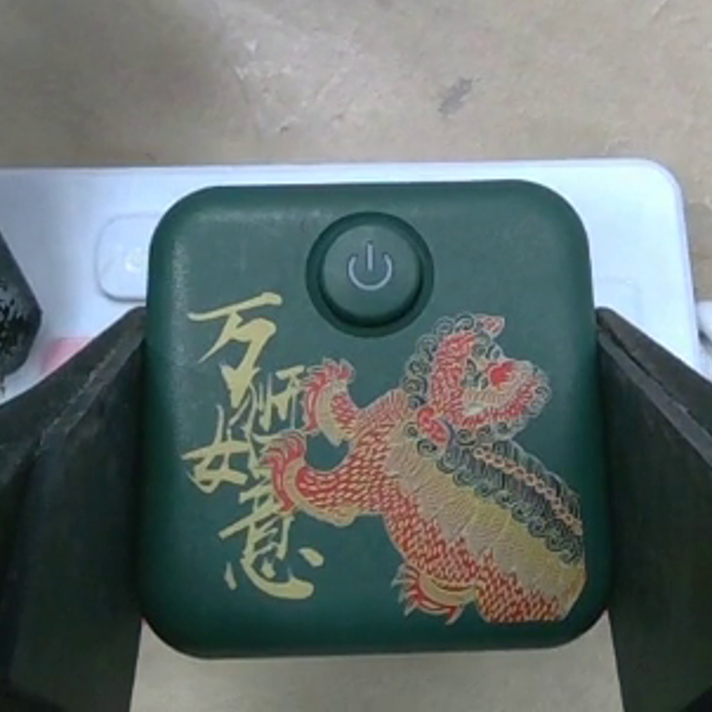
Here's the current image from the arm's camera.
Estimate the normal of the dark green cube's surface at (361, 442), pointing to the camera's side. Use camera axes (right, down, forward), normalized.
(-0.01, -0.16, -0.99)
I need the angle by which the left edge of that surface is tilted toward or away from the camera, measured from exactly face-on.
0°
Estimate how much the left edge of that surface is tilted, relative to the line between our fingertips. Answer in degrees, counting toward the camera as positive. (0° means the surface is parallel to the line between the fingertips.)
1
